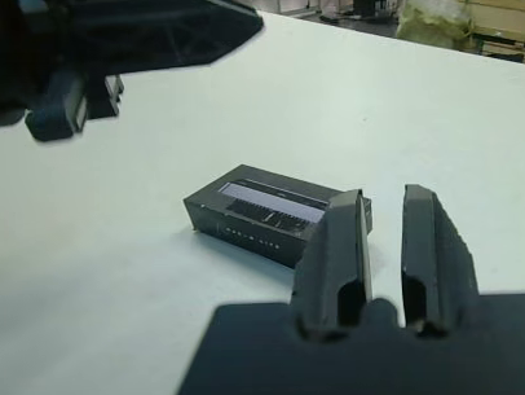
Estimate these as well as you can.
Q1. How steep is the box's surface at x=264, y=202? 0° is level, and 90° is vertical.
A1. 5 degrees

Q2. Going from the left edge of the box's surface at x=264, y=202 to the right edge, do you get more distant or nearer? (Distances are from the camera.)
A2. Nearer

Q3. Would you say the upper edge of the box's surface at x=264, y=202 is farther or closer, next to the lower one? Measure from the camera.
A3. Farther

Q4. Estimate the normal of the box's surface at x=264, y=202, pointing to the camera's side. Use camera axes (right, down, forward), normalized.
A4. [-0.14, -0.78, -0.61]

